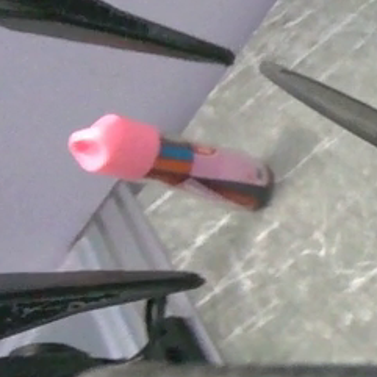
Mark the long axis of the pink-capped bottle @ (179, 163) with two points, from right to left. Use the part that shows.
(274, 188) and (71, 134)
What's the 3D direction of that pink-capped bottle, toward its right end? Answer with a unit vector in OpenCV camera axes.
[0.86, 0.25, 0.45]
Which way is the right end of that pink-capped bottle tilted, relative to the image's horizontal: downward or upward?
down
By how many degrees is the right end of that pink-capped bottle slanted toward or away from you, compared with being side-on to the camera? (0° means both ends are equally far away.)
away by 26°
